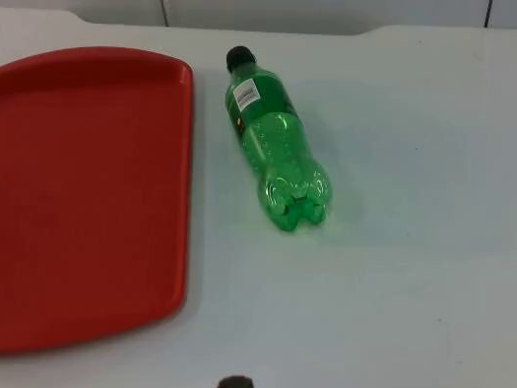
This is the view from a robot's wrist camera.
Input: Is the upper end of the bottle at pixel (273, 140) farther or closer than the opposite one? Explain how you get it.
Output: Ends: upper (233, 48); lower (310, 227)
Axis, lower to upper (right, down, forward): (-0.28, -0.73, 0.62)
Result: Farther.
